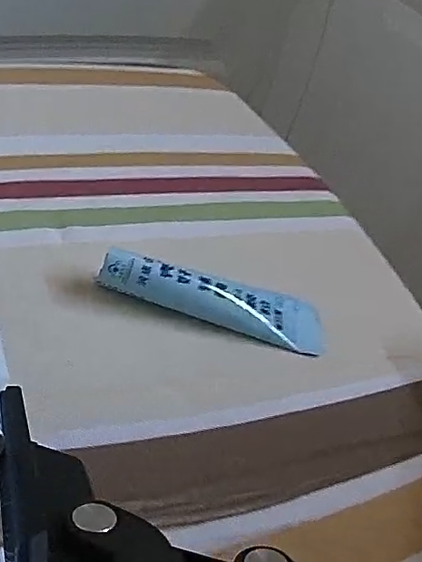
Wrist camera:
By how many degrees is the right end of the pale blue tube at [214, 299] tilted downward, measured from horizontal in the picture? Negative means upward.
17

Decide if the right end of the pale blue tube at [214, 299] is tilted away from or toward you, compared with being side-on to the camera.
Away.

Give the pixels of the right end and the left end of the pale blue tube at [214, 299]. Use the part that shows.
[326, 335] and [100, 264]

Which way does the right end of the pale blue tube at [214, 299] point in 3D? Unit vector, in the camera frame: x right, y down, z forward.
[0.89, 0.28, 0.35]

